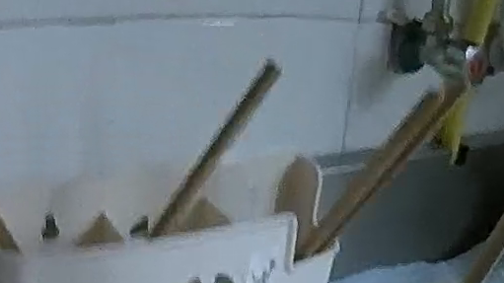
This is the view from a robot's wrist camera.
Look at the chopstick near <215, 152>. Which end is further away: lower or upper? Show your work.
Ends: lower <154, 241>; upper <276, 63>
Axis, upper to lower (right, down, forward): (-0.57, 0.81, 0.17)
Result: Lower.
